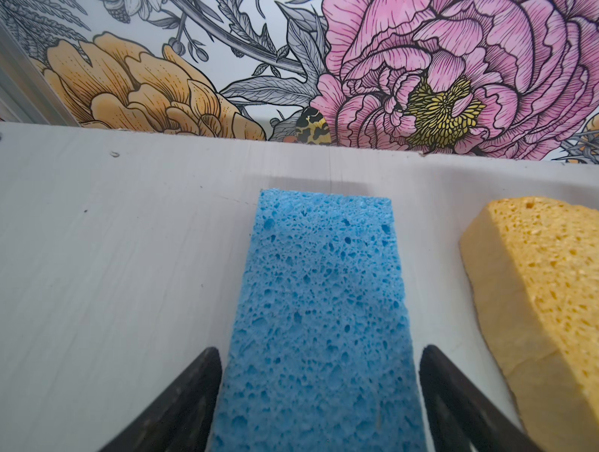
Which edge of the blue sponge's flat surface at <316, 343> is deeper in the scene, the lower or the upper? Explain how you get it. Normal (right, down, forward): [0.01, -0.55, -0.83]
Result: Upper.
